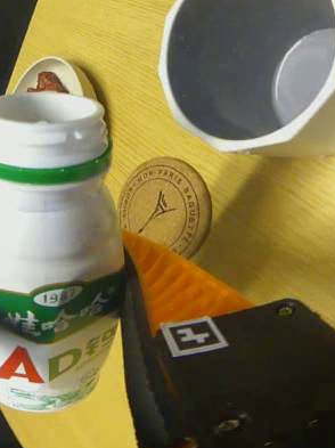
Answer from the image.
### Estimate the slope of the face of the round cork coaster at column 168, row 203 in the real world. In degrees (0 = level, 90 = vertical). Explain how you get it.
Normal (right, down, forward): [-0.68, -0.04, -0.74]
Up: [-0.68, 0.01, -0.73]
Result: 3°.

